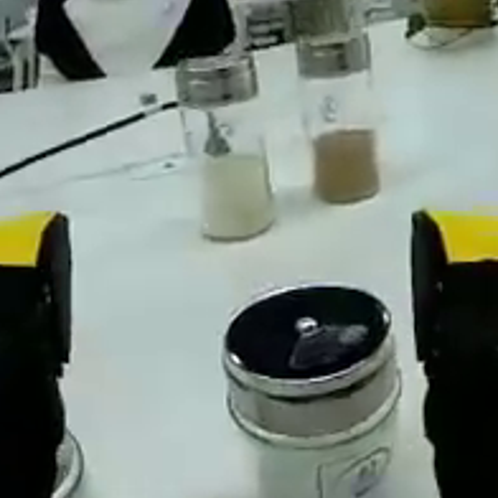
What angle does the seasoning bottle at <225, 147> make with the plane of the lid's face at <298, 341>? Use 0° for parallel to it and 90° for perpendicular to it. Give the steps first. Ends: lower <245, 236>; upper <206, 57>
Axis, upper to lower (right, down, forward): [0.19, 0.85, 0.50]
Other normal: [-0.13, -0.85, -0.52]
Result: 86 degrees
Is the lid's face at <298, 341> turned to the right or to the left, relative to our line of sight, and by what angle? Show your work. Normal (right, down, forward): [-0.13, -0.85, -0.52]
Result: 8 degrees left
